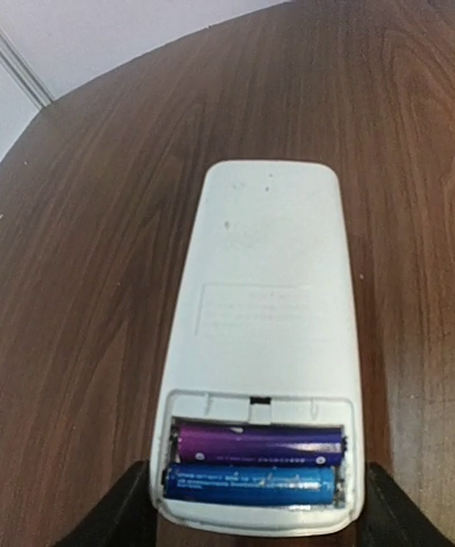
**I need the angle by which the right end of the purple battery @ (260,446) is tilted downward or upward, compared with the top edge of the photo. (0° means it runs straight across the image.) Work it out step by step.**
Ends: right (343,444); left (177,443)
Result: 0°

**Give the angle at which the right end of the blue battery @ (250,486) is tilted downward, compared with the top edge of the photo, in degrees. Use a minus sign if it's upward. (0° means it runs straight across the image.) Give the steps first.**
Ends: right (334,486); left (165,481)
Result: 2

